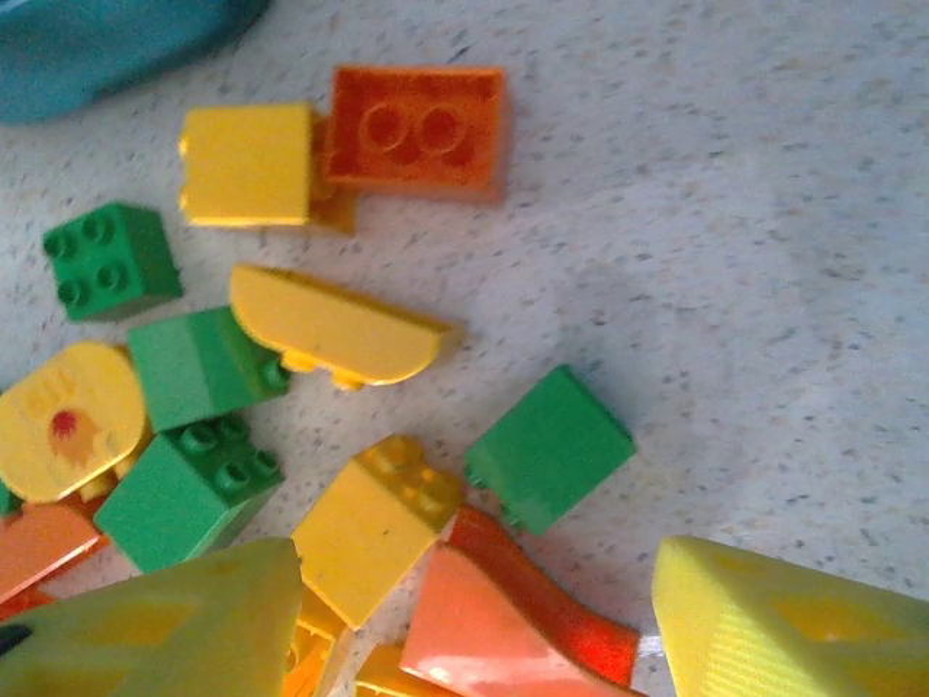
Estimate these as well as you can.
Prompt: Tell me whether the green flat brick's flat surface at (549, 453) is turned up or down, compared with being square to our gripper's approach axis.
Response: Up.

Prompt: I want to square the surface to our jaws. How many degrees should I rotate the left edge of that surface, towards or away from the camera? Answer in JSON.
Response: {"turn": "towards", "degrees": 12}

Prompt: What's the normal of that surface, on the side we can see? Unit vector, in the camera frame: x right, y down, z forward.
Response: (-0.23, 0.05, -0.97)

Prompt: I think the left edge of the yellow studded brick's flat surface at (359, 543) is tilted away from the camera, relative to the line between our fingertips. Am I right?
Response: Yes.

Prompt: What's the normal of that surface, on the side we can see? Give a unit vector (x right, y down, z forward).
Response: (-0.22, 0.05, -0.97)

